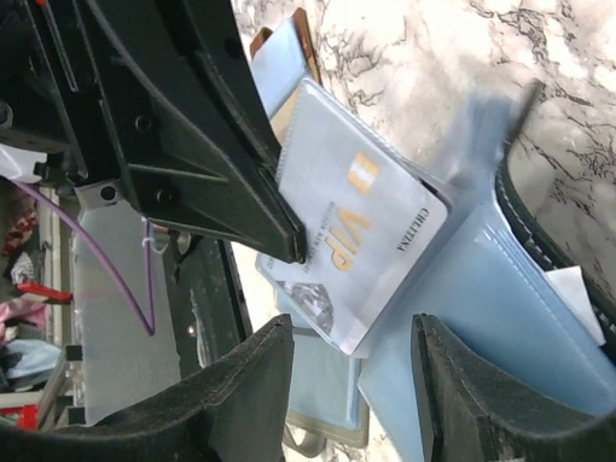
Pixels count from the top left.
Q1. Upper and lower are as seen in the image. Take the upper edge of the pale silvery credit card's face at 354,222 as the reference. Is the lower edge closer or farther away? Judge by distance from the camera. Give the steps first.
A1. Normal (right, down, forward): [-0.69, 0.40, -0.60]
Result: Farther away

